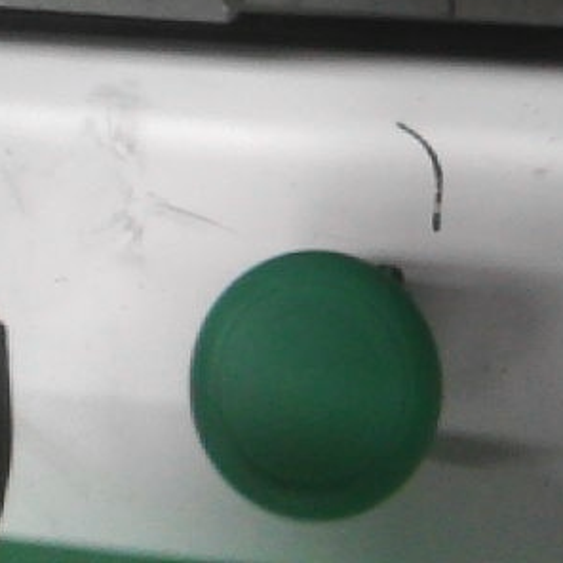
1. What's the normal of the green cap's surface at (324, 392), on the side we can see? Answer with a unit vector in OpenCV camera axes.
(-0.10, -0.12, -0.99)
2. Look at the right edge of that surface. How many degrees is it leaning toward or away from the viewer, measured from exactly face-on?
3 degrees toward
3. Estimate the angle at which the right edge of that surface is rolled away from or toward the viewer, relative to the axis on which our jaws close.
5 degrees toward
